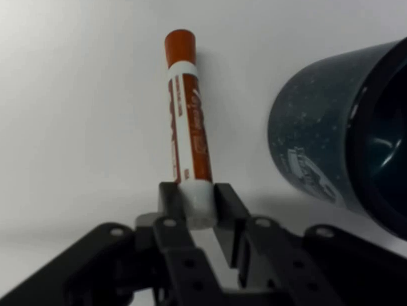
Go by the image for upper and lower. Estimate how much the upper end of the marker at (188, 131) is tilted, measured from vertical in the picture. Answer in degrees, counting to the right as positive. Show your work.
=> Ends: upper (174, 30); lower (201, 228)
Result: -8
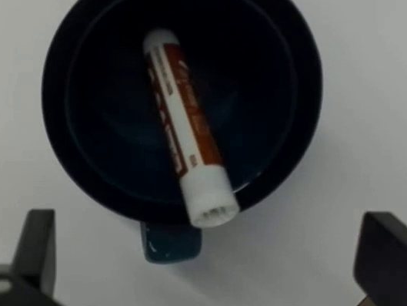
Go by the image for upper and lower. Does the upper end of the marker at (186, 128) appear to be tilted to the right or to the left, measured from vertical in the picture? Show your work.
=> Ends: upper (155, 30); lower (217, 226)
Result: To the left.
